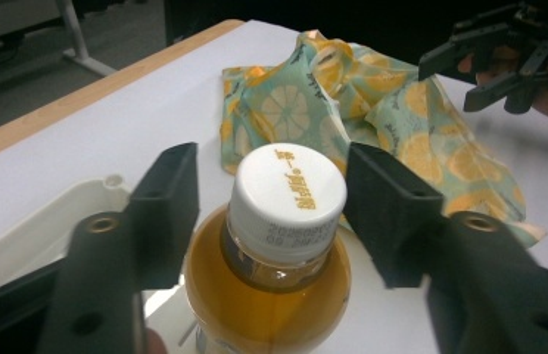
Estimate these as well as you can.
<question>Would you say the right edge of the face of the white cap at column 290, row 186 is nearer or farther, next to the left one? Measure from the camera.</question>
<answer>farther</answer>
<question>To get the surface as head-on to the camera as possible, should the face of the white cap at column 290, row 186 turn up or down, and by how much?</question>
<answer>turn it down by 45 degrees</answer>
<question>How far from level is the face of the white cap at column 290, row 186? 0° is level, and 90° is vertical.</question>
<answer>4 degrees</answer>
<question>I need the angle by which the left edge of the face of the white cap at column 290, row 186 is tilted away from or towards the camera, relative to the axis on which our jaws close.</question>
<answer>towards the camera by 8 degrees</answer>
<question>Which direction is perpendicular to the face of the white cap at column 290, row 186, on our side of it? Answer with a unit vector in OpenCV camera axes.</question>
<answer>[0.18, -0.71, -0.68]</answer>
